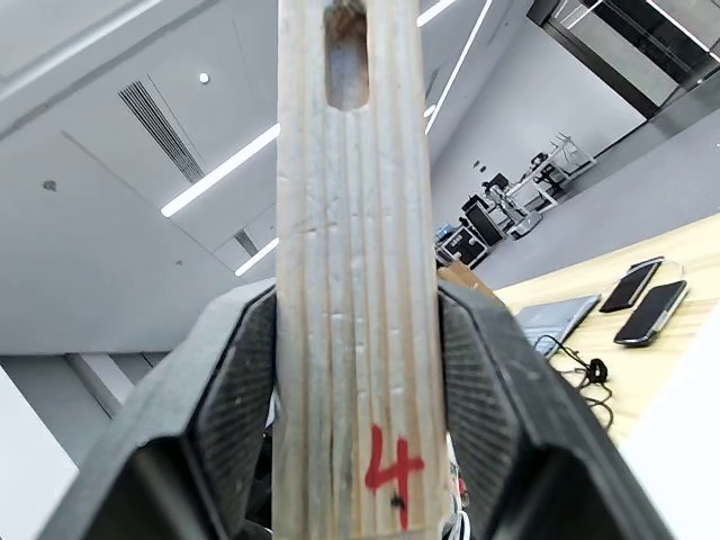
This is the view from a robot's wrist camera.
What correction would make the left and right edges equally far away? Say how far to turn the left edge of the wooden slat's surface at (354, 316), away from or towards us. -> Turn it 2° towards us.
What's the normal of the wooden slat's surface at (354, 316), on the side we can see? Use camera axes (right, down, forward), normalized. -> (-0.02, -0.17, -0.99)
